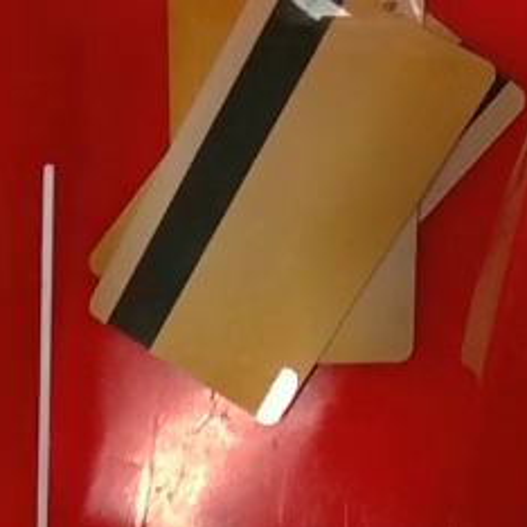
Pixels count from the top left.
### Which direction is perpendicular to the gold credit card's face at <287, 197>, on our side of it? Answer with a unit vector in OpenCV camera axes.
[-0.21, -0.05, -0.98]

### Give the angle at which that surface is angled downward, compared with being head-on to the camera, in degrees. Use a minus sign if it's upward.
-6

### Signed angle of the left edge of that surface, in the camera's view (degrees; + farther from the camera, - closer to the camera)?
11

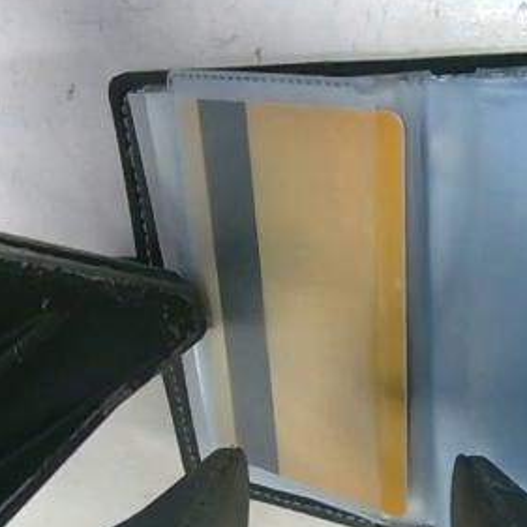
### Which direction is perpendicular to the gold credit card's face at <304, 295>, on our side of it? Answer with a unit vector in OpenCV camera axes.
[-0.61, 0.29, -0.74]

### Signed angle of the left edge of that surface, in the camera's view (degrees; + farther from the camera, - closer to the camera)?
37

